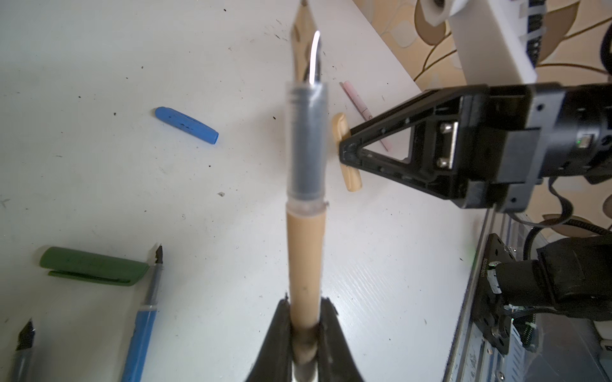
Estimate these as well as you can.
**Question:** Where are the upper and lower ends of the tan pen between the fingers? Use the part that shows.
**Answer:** column 307, row 0 and column 305, row 366

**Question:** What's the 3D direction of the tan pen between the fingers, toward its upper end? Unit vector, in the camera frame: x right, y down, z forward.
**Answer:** [0.01, -0.93, -0.37]

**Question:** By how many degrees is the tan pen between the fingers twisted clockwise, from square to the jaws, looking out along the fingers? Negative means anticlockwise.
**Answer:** 0

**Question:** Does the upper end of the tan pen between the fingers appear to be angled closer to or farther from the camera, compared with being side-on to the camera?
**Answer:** Closer to the camera

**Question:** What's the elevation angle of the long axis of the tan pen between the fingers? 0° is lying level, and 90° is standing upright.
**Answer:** 41°

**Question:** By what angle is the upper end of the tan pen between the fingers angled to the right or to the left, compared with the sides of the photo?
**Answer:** 0°

